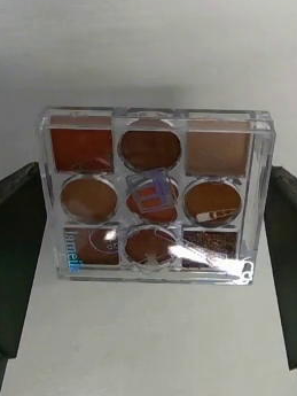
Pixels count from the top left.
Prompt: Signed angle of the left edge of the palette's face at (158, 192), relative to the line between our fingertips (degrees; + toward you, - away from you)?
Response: 1

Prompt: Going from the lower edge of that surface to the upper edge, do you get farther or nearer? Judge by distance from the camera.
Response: Nearer

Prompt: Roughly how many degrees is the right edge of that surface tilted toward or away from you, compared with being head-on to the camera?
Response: 2 deg toward me

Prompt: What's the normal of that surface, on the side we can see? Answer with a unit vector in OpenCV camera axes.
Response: [-0.04, 0.60, -0.80]

